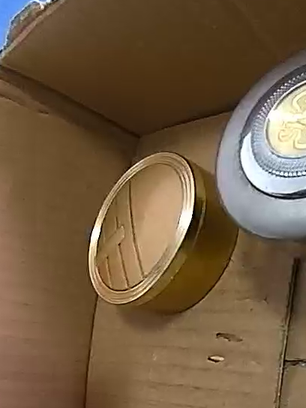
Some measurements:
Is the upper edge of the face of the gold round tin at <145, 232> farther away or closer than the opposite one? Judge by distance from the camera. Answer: farther away
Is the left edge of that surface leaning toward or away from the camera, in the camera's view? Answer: away
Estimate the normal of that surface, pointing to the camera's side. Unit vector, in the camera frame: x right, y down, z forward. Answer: (-0.72, -0.32, -0.61)
